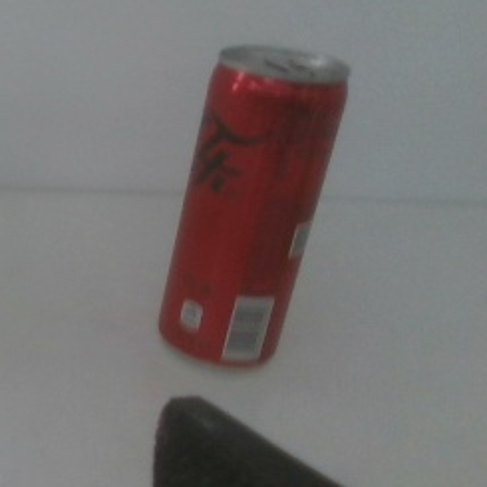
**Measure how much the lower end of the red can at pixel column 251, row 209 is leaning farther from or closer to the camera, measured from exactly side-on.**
farther by 24°

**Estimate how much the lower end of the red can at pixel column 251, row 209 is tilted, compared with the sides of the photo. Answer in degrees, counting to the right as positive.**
-14

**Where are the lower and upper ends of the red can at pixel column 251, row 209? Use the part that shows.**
column 214, row 362 and column 290, row 49

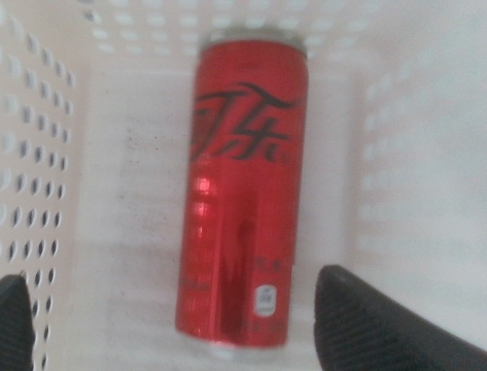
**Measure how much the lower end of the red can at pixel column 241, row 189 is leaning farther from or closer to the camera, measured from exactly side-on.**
closer by 5°

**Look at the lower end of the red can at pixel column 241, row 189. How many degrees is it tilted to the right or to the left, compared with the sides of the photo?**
left by 4°

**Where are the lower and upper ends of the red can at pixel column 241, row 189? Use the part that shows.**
column 231, row 347 and column 253, row 30

